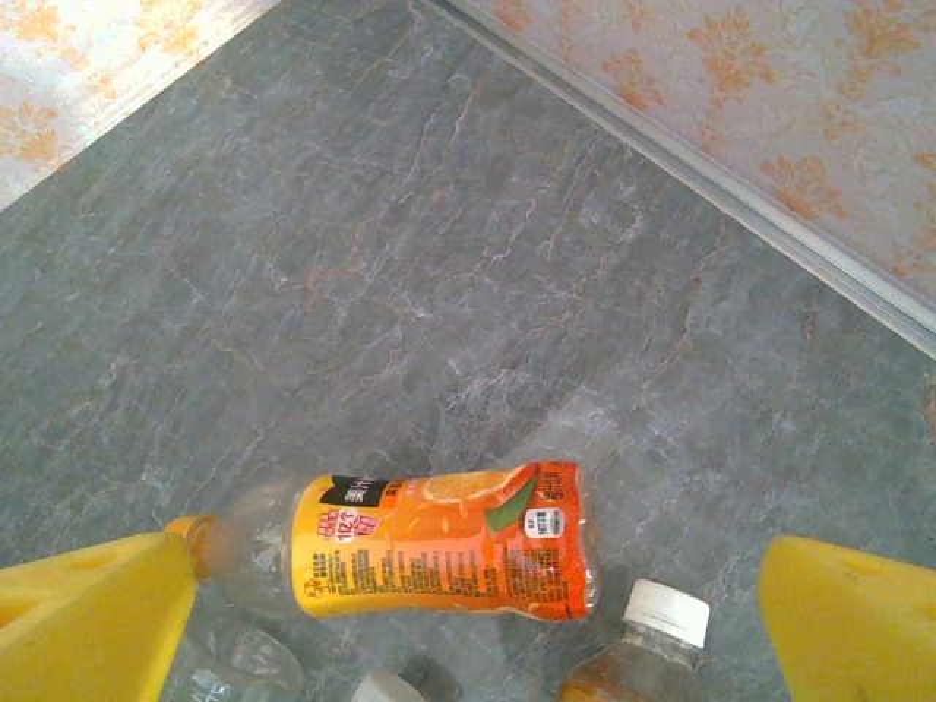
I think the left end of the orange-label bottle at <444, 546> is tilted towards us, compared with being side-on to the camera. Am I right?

no

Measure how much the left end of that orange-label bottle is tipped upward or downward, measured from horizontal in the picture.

downward by 2°

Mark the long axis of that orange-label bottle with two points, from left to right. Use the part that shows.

<291, 550> and <593, 541>

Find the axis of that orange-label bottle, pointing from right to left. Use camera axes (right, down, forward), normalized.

x=-0.96, y=0.11, z=0.24

